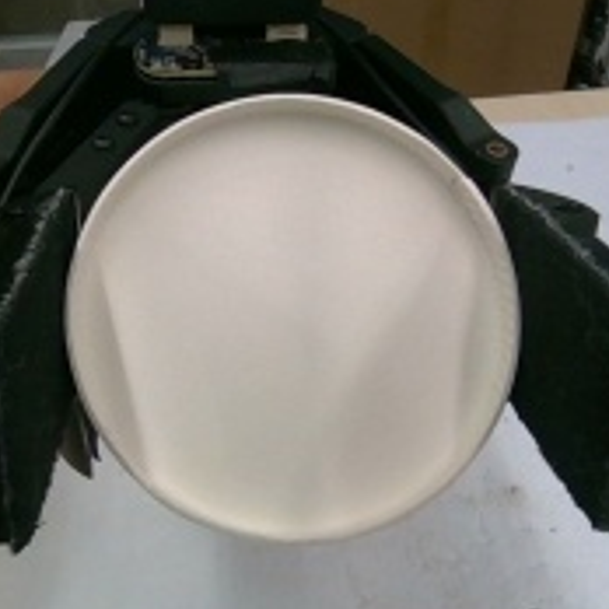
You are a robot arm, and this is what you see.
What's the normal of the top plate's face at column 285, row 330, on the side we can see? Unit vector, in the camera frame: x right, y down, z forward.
x=0.03, y=0.04, z=-1.00
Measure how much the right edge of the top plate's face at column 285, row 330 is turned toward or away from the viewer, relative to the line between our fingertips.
5° toward the viewer
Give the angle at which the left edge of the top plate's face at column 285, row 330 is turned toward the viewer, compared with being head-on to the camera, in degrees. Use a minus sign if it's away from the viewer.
0
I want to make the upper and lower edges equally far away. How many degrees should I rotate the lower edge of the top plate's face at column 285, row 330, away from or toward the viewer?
turn it 4° toward the viewer
